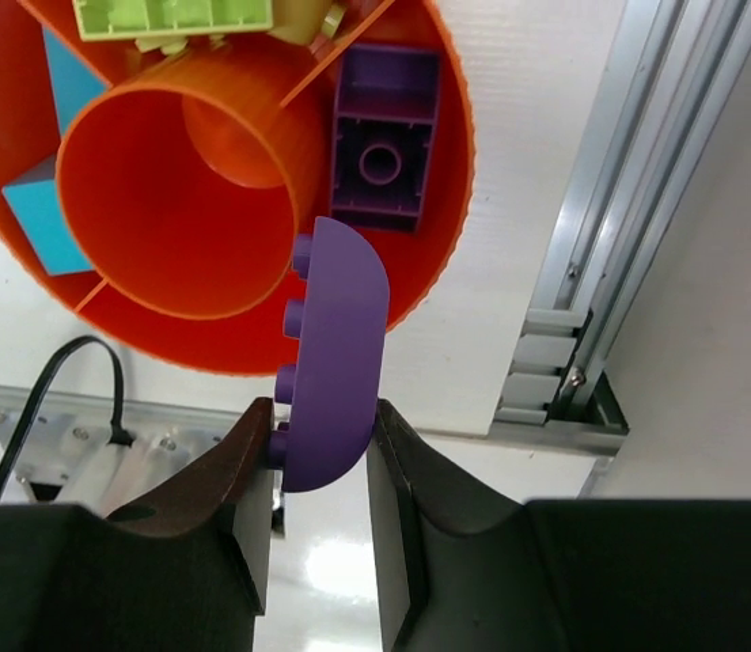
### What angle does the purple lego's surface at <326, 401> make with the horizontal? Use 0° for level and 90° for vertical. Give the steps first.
Normal (right, down, forward): [0.21, 0.10, -0.97]
Up: [-0.03, 0.57, -0.82]
Result: 32 degrees

